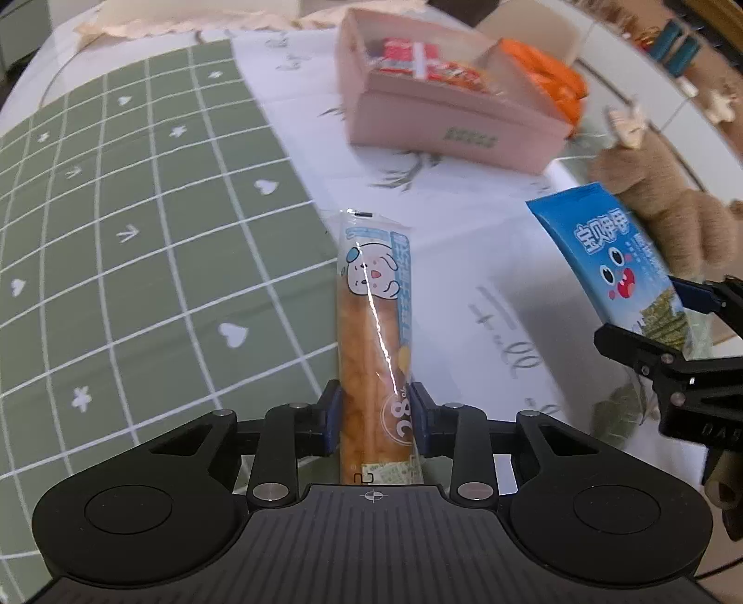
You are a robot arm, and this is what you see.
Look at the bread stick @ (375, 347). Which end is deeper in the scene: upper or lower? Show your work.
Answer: Ends: lower (375, 485); upper (374, 208)
Axis, upper to lower (right, down, forward): (0.00, 0.93, -0.37)
Result: upper
